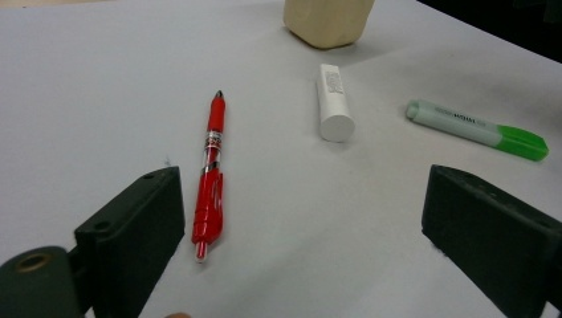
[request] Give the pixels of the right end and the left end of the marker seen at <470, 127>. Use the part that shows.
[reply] <548, 153> and <407, 106>
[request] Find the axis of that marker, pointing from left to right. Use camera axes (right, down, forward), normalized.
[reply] (0.93, 0.34, -0.11)
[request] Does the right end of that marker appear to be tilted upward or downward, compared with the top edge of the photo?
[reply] down
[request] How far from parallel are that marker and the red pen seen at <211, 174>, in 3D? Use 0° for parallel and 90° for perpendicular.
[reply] 65°
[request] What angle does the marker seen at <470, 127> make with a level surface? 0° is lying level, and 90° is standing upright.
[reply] 1°
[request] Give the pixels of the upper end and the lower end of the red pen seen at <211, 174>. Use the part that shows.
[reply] <218, 90> and <204, 261>
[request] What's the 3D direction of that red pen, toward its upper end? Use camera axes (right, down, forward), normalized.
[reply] (-0.10, -0.74, 0.66)
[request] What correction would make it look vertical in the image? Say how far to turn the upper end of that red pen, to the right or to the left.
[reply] turn it 4° left
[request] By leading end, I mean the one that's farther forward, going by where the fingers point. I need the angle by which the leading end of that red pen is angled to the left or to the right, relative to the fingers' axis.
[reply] 7° left
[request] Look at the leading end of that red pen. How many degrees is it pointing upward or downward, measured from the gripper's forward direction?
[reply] 31° up
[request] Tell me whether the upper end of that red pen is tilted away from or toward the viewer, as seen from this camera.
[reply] away
